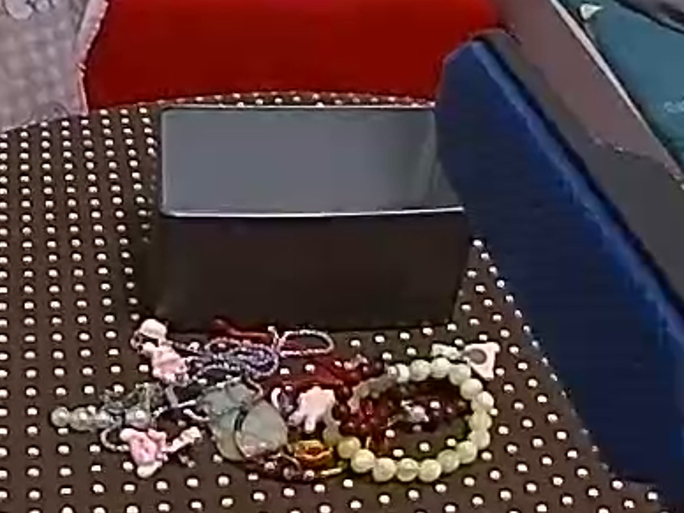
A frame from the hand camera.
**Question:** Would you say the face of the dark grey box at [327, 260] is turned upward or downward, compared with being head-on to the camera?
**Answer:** Down.

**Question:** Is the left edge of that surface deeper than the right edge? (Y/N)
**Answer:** N

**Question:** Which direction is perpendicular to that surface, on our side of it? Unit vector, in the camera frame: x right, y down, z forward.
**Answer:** [0.17, 0.60, -0.78]

